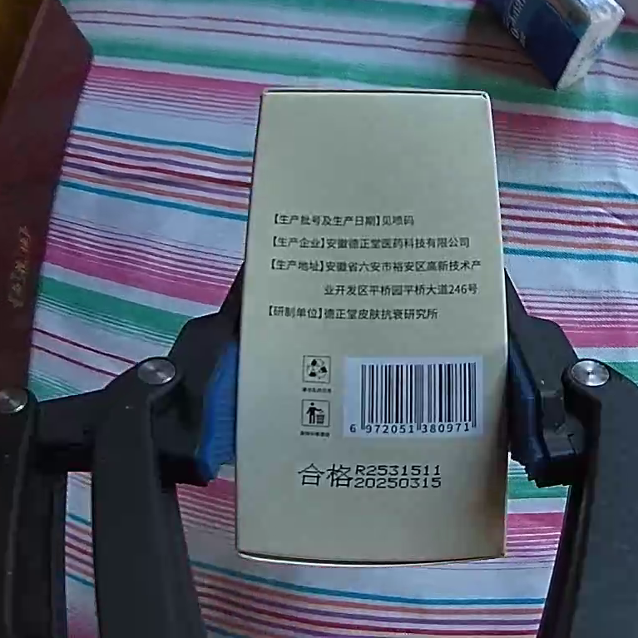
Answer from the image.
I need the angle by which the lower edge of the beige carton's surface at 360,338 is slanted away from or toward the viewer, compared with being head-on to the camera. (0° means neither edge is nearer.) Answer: 5° toward.
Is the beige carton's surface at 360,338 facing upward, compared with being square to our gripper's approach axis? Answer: Yep.
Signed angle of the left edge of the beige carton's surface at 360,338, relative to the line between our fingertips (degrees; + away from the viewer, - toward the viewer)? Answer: 1
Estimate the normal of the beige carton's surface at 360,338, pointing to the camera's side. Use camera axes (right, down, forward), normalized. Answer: x=-0.11, y=-0.12, z=-0.99
